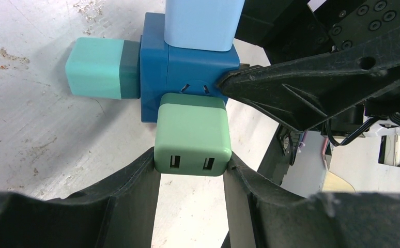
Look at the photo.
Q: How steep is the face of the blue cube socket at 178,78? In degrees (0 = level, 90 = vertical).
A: 56 degrees.
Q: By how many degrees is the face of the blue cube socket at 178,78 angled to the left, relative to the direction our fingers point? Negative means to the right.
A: -4
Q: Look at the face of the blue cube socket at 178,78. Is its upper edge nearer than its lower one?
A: Yes.
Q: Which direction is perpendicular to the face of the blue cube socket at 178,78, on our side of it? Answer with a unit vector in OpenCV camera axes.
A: x=0.05, y=0.70, z=-0.71
